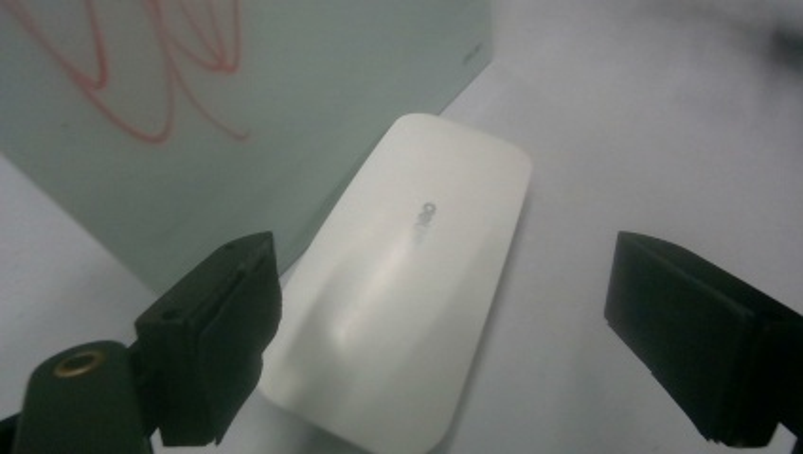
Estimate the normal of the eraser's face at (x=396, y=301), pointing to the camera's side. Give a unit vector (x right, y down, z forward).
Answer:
[0.08, -0.49, -0.87]
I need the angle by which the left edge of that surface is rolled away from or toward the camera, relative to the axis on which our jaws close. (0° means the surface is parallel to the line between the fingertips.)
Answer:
4 degrees toward
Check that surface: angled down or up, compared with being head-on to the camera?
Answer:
up
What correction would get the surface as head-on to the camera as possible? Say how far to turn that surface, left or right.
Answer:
turn it 4 degrees left
